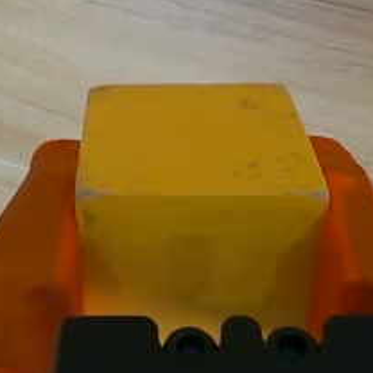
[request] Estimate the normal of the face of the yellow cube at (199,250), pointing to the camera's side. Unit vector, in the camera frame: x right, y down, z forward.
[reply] [0.03, 0.58, -0.81]
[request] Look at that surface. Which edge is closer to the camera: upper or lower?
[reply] The upper edge.
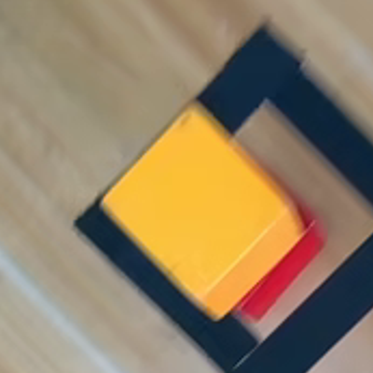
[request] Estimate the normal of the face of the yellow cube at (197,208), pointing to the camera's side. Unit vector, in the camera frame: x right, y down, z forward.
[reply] [-0.21, -0.24, -0.95]
